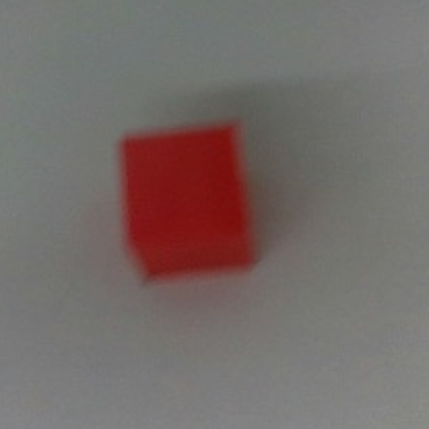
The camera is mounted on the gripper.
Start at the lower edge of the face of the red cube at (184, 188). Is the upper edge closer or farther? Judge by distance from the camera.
farther

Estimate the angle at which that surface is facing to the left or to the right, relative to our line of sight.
6 degrees left

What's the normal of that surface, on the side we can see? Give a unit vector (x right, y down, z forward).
(-0.07, -0.34, -0.94)

